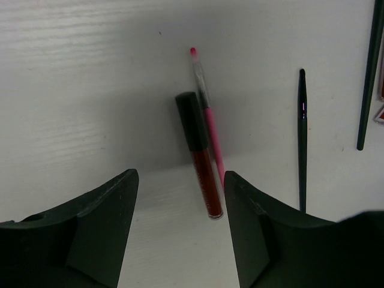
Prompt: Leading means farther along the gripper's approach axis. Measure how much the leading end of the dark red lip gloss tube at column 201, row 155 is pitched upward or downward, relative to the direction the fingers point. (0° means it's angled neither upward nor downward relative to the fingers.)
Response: 68° up

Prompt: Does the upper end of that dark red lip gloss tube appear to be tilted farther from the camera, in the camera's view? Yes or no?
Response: No

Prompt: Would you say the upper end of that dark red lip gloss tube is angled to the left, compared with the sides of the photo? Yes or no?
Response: Yes

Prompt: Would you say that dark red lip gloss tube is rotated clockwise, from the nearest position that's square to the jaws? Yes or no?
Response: No

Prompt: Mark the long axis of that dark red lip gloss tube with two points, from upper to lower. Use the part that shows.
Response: column 185, row 92 and column 217, row 219

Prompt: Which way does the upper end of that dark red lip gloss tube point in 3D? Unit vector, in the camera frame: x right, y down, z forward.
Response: [-0.23, -0.86, -0.45]

